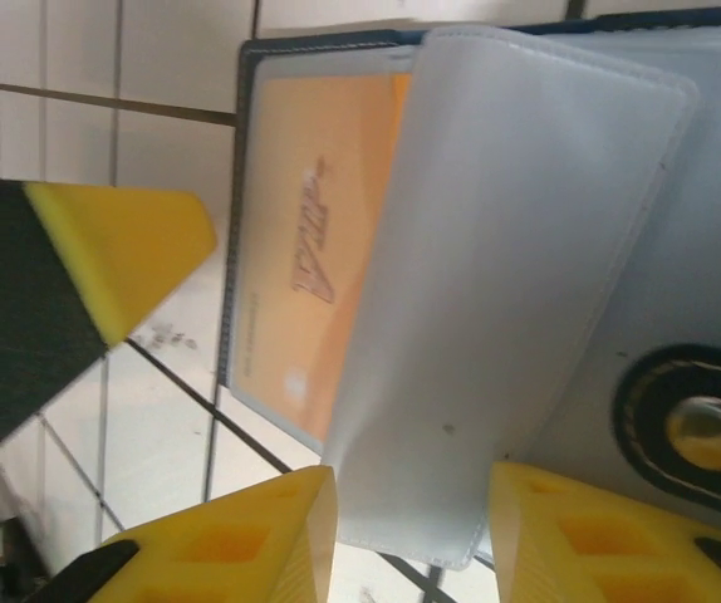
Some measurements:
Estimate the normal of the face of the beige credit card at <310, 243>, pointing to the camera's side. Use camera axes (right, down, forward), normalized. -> x=-0.71, y=0.05, z=-0.70
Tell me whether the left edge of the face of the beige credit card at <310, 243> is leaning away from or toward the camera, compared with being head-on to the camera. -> away
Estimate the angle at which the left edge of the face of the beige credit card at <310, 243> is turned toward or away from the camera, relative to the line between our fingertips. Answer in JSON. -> {"direction": "away", "degrees": 40}
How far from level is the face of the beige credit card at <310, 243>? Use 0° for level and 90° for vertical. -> 1 degree
